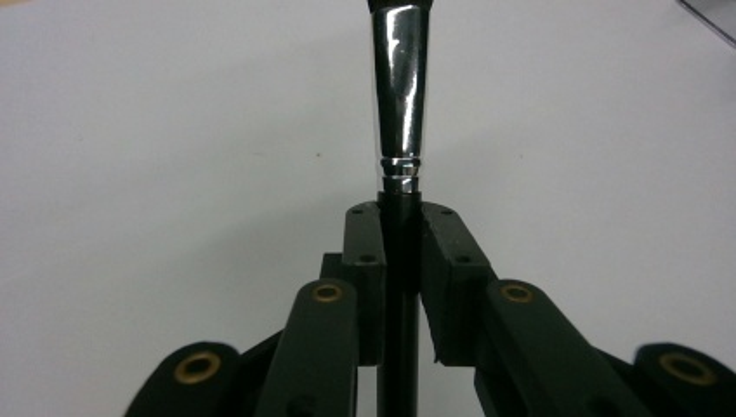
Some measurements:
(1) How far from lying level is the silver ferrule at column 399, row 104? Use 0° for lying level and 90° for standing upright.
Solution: 34 deg
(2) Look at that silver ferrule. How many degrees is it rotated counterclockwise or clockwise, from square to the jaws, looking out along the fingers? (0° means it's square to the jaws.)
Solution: 0 deg
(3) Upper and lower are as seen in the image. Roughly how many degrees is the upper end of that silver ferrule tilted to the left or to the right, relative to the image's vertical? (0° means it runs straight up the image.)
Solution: Right by 1 deg
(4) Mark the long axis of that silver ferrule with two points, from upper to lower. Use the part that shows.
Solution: column 401, row 6 and column 398, row 192
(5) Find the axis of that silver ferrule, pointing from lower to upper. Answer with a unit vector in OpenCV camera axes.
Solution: [0.01, -0.99, -0.16]
